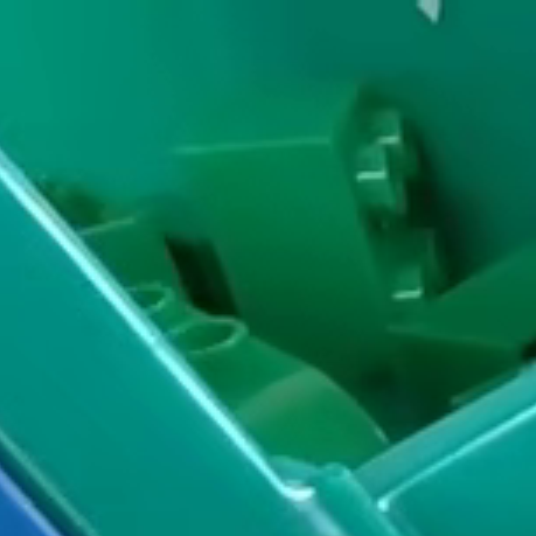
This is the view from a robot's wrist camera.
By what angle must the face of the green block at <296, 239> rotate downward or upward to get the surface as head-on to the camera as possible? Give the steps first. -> Normal (right, down, forward): x=-0.65, y=0.11, z=-0.75
Result: Turn it upward by 7°
